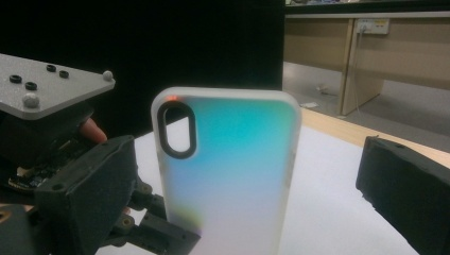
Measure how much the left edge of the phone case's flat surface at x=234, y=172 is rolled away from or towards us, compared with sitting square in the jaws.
Away from us by 5 degrees.
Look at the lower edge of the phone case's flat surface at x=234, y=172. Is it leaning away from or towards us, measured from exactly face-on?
Away from us.
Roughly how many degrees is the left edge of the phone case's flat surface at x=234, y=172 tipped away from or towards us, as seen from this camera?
Away from us by 3 degrees.
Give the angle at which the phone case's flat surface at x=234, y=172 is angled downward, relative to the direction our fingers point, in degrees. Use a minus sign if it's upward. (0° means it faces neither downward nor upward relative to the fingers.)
9
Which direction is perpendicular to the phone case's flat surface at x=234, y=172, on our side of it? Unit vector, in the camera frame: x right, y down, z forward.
x=-0.08, y=0.46, z=-0.89
